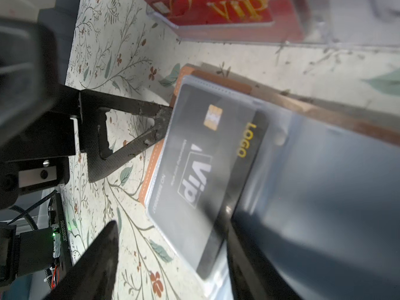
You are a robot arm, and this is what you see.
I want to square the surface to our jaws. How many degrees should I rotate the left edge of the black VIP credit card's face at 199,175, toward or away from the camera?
Turn it toward the camera by 50 degrees

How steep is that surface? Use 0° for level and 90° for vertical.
2 degrees

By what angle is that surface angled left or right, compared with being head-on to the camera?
Left by 42 degrees

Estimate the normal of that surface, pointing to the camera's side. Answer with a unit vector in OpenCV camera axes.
(-0.67, 0.00, -0.75)

